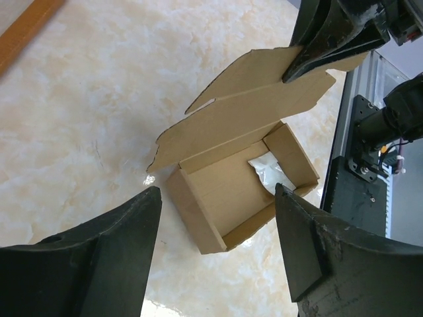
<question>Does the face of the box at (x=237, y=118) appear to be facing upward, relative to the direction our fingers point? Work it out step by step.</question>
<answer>Normal (right, down, forward): [0.52, 0.82, -0.24]
Fingers: [0.02, -0.76, 0.65]
Result: no</answer>
